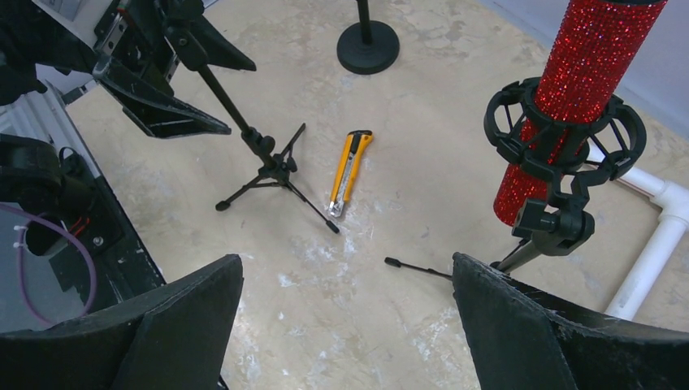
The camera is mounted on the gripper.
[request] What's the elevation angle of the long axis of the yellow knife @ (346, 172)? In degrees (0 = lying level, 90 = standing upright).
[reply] 4 degrees
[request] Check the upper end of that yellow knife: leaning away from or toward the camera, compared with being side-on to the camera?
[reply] Away from the camera
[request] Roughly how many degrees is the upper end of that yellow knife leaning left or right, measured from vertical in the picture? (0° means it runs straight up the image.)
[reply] Right by 16 degrees
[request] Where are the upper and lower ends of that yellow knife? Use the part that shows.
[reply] (359, 127) and (334, 216)
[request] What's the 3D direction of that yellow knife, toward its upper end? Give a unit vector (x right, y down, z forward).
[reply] (0.26, -0.93, 0.25)
